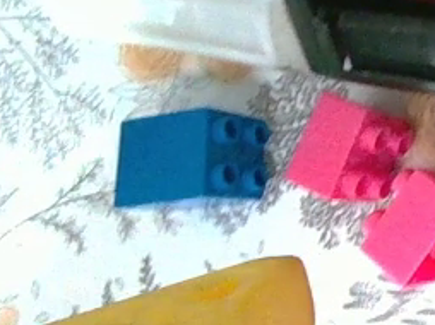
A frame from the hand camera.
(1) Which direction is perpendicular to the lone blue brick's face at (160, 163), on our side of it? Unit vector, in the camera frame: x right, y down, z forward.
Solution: [-0.66, -0.11, -0.75]
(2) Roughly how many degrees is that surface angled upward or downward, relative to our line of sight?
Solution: 9° up
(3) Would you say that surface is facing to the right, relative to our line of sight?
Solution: No
